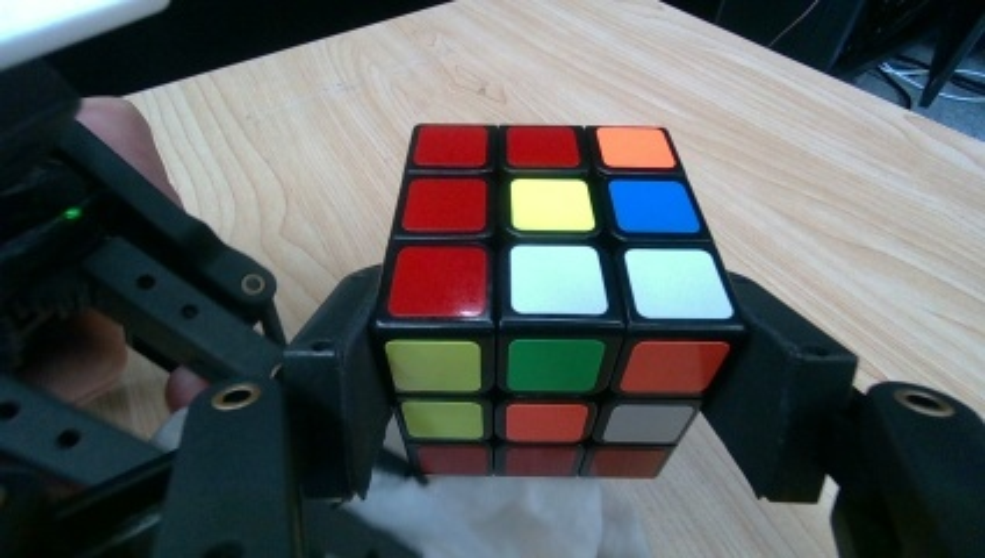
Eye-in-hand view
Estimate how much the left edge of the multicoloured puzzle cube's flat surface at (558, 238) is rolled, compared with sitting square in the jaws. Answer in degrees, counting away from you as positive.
0
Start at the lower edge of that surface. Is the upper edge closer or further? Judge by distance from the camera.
Further.
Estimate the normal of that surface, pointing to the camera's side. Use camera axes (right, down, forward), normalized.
[0.01, -0.67, -0.74]
